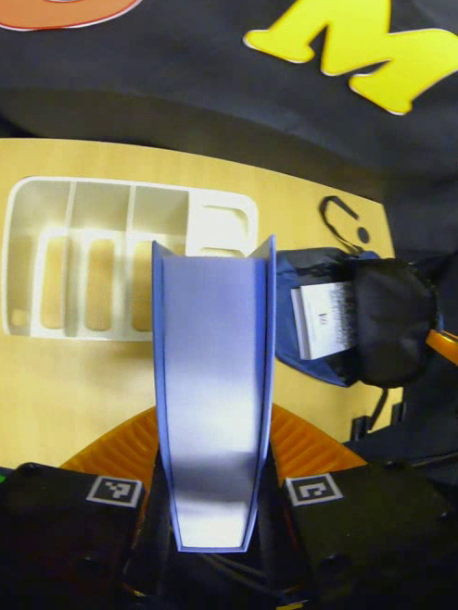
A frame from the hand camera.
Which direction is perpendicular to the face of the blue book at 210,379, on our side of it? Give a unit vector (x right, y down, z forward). [0.08, 0.04, -1.00]
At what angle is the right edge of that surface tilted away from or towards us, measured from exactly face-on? Away by 1 deg
